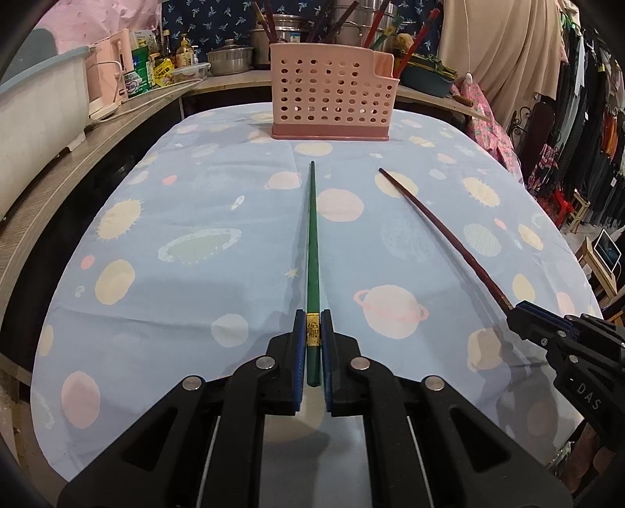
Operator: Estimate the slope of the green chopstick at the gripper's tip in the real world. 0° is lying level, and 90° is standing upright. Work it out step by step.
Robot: Ends: lower (313, 386); upper (312, 161)
Axis, upper to lower (right, down, forward): [0.00, 0.69, -0.73]
Up: [0.04, -0.64, -0.77]
Result: 7 degrees
